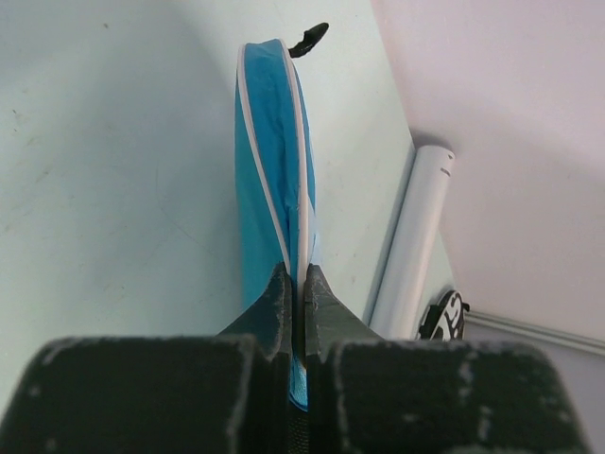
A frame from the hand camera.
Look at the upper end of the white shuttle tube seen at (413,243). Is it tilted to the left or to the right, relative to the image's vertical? Right.
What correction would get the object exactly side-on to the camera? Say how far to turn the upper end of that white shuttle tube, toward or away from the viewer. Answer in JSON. {"turn": "toward", "degrees": 16}
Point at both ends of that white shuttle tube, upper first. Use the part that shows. (438,146) and (388,338)
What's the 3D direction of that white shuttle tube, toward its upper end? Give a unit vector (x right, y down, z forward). (0.31, -0.93, 0.22)
